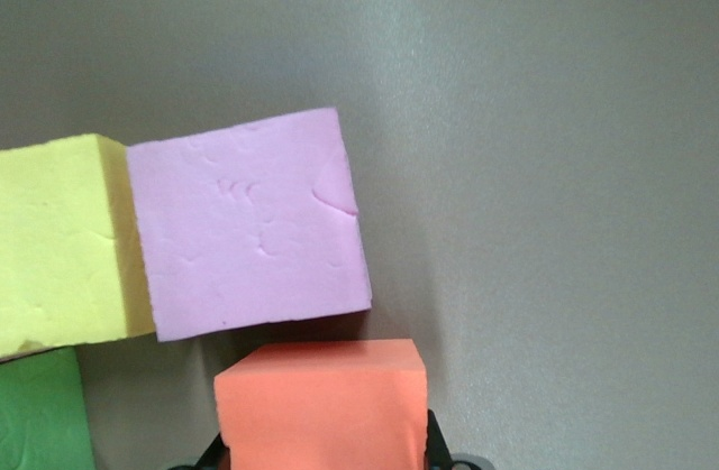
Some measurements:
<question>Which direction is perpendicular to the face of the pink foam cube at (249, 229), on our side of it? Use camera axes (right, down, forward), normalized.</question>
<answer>(-0.04, -0.12, -0.99)</answer>
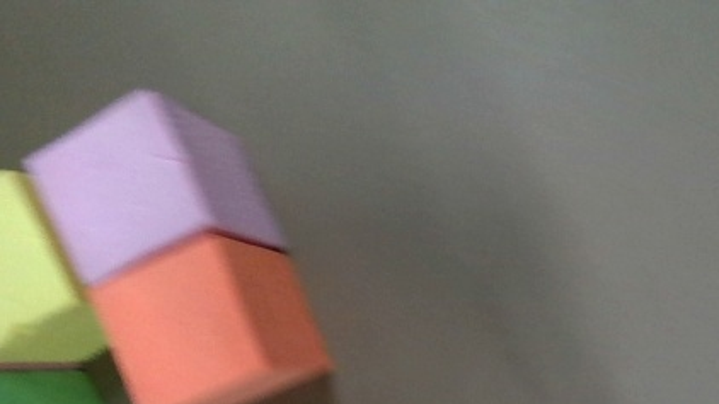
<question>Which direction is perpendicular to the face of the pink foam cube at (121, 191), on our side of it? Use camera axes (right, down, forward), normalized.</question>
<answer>(-0.40, -0.24, -0.88)</answer>
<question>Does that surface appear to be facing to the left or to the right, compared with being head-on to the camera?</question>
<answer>left</answer>
